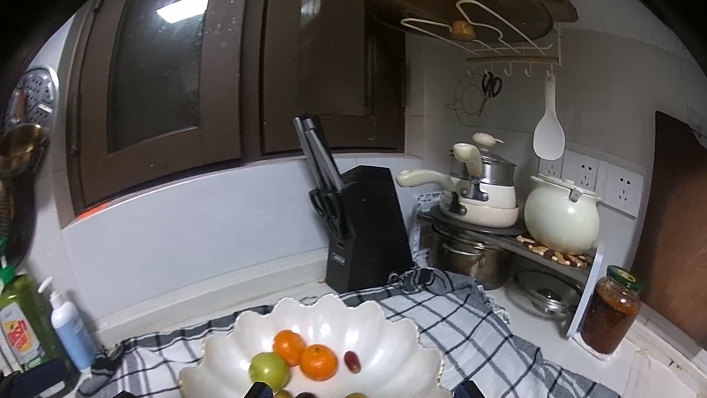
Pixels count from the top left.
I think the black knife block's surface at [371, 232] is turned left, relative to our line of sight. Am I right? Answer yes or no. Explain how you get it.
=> Normal (right, down, forward): x=0.52, y=0.15, z=-0.84
Result: no
